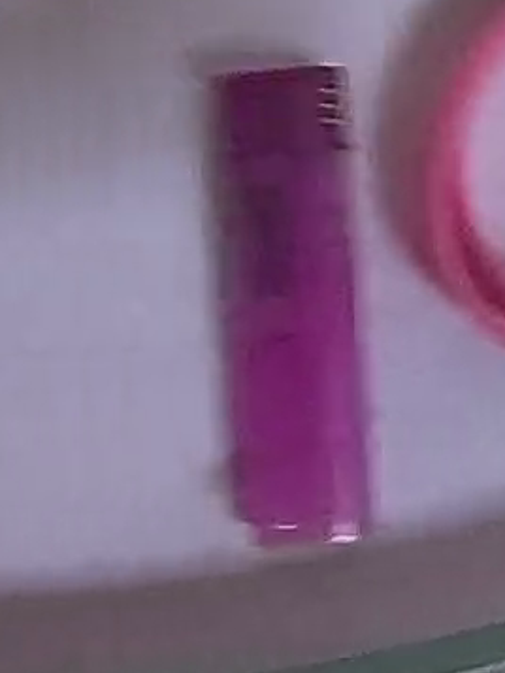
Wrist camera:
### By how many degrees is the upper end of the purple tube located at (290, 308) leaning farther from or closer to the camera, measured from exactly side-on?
7° closer to the camera

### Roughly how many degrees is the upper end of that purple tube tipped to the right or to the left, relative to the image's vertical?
5° to the left

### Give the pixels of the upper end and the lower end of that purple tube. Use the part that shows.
(267, 68) and (306, 545)

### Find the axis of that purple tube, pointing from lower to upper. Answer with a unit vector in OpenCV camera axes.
(-0.09, -0.99, -0.14)

